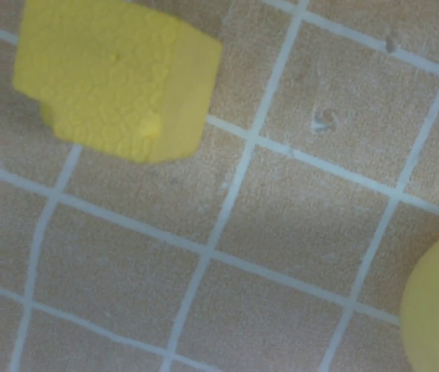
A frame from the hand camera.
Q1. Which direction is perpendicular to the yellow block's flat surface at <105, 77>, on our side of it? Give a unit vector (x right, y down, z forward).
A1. x=-0.25, y=0.17, z=-0.95

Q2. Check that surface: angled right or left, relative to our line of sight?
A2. left

